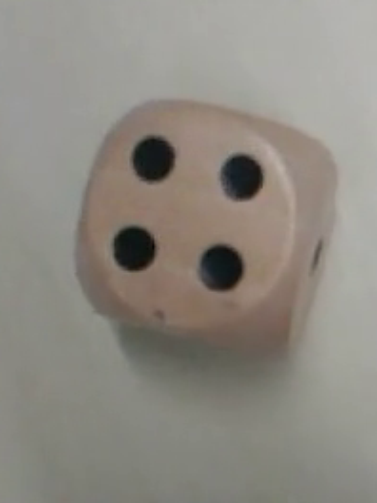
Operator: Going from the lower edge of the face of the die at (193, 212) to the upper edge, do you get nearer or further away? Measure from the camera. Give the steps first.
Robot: Normal (right, down, forward): [-0.20, -0.16, -0.97]
Result: Further away.
